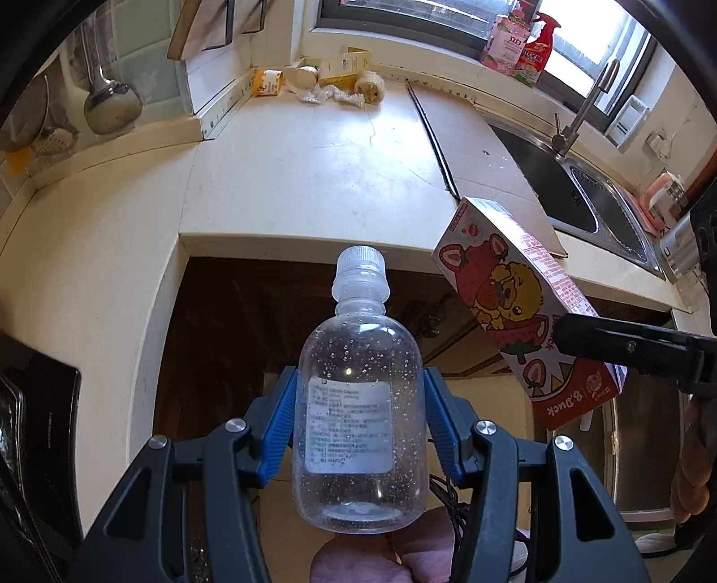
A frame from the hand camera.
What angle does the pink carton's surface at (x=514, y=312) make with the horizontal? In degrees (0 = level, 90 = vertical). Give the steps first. Normal (right, down, forward): [-0.88, 0.14, -0.46]
Up: [0.14, -0.47, -0.87]
Result: 78°.
